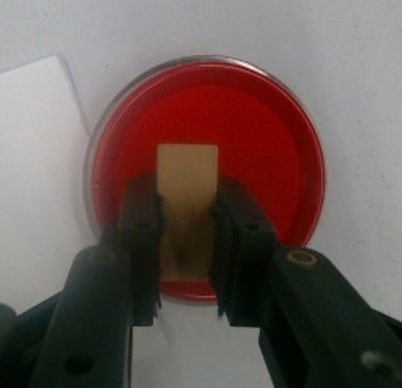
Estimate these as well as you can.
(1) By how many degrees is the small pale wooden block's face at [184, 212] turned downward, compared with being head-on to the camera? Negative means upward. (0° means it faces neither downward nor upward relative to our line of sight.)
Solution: 10
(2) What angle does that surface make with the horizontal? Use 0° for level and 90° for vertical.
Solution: 6°
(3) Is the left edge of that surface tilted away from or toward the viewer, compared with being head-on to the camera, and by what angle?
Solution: Toward by 6°
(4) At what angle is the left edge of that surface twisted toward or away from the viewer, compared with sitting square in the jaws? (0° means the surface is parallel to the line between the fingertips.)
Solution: Toward by 1°
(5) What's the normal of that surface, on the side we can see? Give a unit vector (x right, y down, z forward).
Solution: [0.15, 0.11, -0.98]
